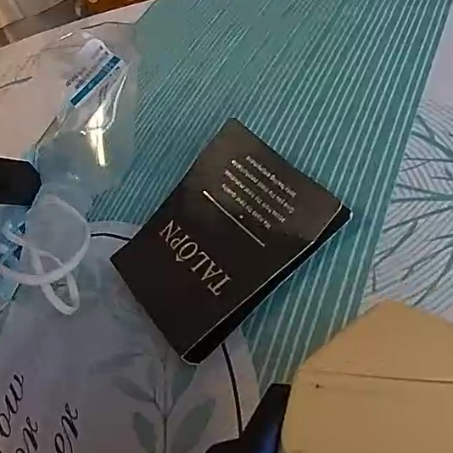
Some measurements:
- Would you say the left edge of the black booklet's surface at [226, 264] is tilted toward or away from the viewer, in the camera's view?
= away
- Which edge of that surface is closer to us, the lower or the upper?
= lower
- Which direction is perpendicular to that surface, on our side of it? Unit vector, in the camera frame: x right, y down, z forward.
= (-0.41, -0.58, -0.70)
